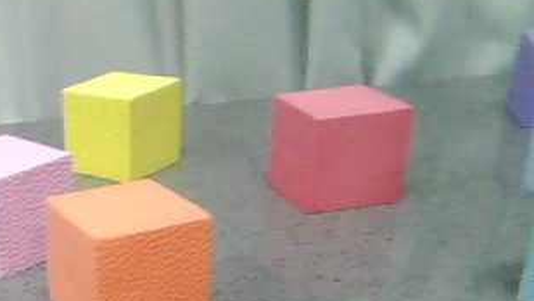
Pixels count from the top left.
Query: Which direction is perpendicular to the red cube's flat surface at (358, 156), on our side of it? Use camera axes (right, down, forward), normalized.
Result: [0.40, 0.30, -0.87]
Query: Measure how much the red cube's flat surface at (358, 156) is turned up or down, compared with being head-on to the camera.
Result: 21° down.
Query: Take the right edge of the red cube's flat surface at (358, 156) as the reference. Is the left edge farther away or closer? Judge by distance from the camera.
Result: Closer.
